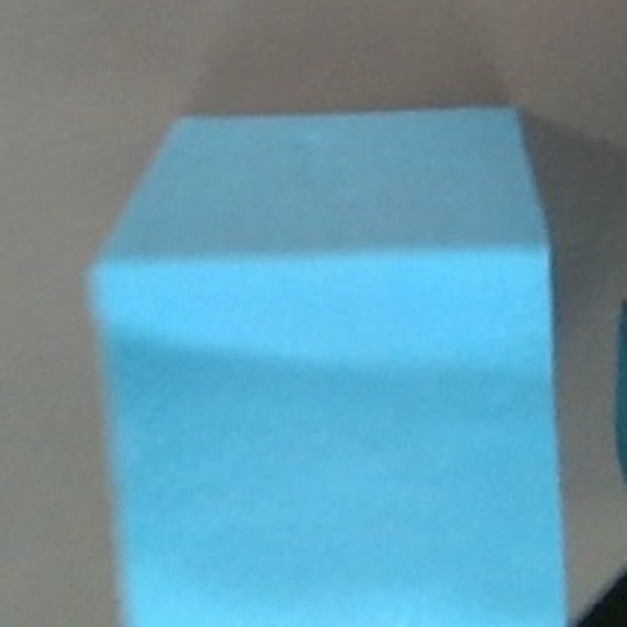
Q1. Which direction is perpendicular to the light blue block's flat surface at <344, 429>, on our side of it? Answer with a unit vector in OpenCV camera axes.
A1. (-0.08, 0.42, -0.90)

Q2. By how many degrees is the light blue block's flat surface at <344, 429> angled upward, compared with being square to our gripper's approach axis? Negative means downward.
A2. -2

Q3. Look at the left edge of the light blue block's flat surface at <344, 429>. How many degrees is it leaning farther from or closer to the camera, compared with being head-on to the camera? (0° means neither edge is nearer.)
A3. 4 degrees farther

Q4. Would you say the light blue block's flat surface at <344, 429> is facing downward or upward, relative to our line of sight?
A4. Down

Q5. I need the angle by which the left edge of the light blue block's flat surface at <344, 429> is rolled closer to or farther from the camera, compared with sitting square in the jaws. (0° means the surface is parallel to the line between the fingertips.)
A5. 3 degrees farther

